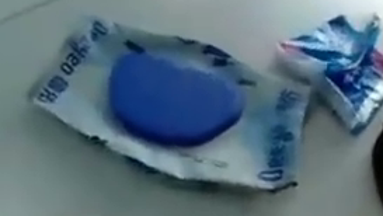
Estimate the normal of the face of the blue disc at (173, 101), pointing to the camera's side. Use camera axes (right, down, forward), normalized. [0.06, -0.61, -0.79]
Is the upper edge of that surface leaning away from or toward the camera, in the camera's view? away
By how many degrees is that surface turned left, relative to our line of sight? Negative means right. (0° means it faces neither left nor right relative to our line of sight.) -1
